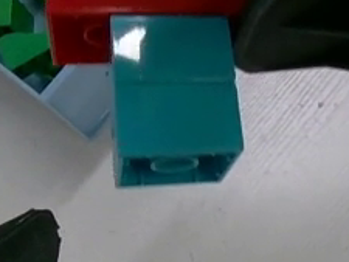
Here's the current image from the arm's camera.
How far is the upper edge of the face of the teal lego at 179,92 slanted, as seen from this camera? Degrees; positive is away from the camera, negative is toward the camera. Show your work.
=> Normal (right, down, forward): x=0.07, y=-0.35, z=-0.93
Result: 24
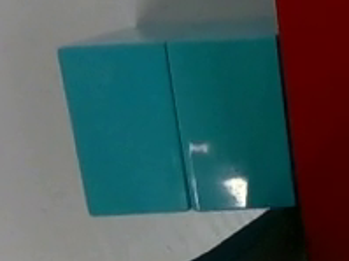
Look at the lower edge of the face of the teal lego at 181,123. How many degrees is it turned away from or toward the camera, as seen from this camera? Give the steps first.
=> Normal (right, down, forward): x=-0.37, y=0.24, z=-0.90
Result: away by 14°
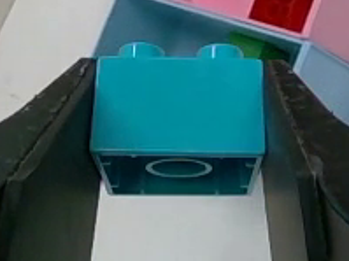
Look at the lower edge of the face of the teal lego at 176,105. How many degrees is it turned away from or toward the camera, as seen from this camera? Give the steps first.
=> Normal (right, down, forward): x=0.01, y=-0.20, z=-0.98
Result: toward by 14°
